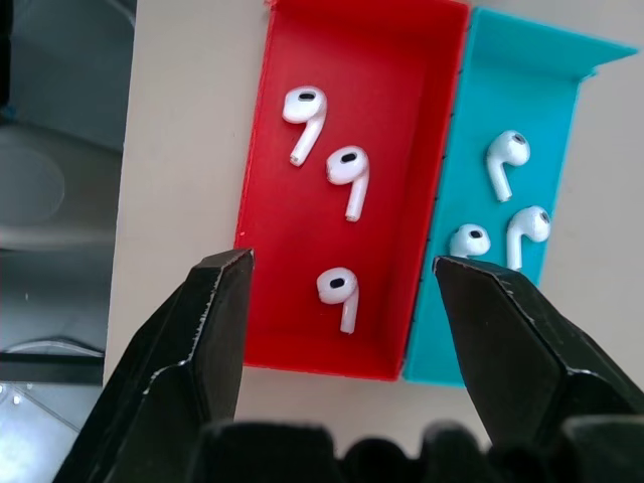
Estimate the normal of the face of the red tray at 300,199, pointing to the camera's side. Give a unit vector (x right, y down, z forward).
x=0.14, y=0.09, z=-0.99
